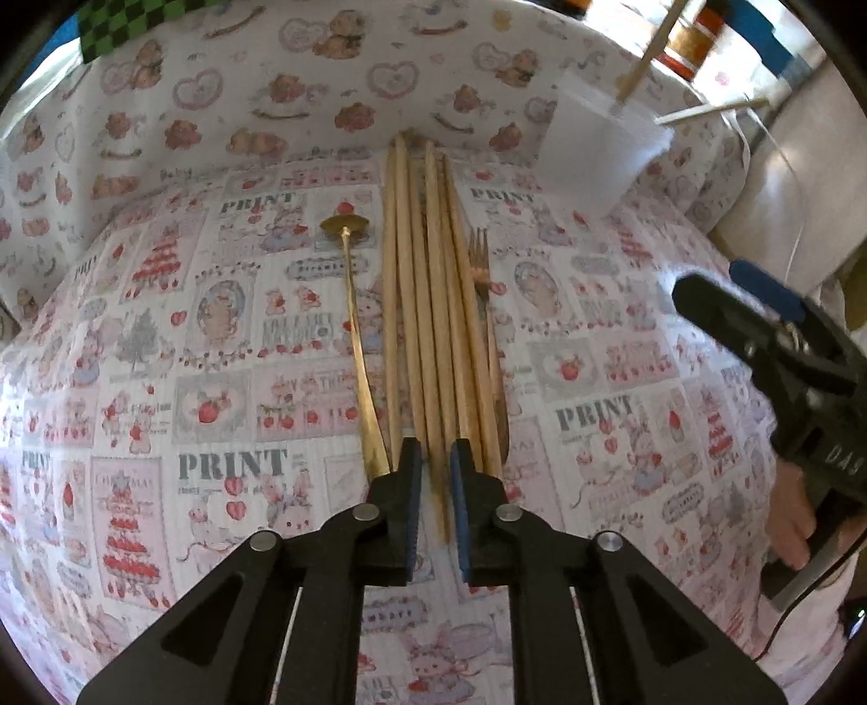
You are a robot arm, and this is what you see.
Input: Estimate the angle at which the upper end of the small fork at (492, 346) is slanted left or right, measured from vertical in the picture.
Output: Left by 8 deg.
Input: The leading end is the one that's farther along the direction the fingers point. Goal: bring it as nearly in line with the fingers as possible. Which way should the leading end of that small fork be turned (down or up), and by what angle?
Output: Turn it down by 49 deg.
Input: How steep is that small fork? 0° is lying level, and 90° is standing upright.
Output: 0 deg.
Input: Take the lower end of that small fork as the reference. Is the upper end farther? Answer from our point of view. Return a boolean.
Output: True
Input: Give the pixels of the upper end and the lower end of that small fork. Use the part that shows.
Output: (473, 229) and (506, 464)
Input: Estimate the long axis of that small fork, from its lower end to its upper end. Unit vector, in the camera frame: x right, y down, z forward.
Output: (-0.04, -0.89, 0.46)
